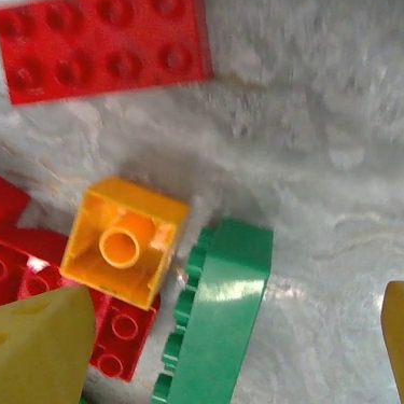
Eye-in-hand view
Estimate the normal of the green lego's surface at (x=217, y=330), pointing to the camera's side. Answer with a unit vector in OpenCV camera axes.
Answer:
(-0.20, 0.32, -0.93)
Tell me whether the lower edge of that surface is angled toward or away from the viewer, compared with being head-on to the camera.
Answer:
Away.
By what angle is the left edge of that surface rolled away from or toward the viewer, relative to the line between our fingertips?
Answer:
7° away.
